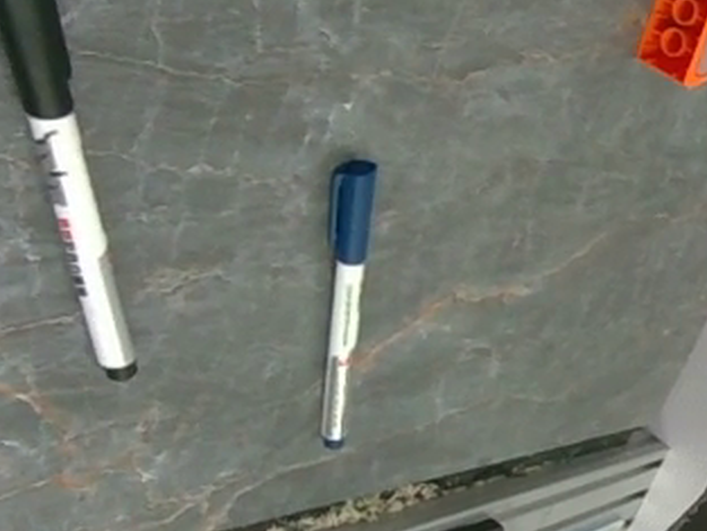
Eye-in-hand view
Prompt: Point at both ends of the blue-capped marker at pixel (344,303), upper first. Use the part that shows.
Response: (357,160) and (331,448)

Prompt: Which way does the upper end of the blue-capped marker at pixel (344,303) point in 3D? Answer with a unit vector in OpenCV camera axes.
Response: x=0.08, y=-0.80, z=-0.59

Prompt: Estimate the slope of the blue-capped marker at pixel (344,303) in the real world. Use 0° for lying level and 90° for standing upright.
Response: 1 degree.

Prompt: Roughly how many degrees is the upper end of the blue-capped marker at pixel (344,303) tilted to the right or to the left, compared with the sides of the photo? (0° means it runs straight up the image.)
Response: 5 degrees right.

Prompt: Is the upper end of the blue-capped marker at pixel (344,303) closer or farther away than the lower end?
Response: Closer.

